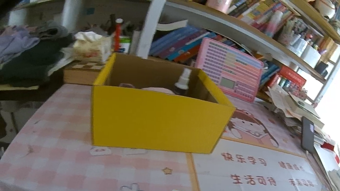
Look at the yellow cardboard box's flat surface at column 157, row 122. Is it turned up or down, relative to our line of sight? Down
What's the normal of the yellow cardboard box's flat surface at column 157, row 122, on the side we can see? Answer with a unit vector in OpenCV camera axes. (0.15, 0.46, -0.88)
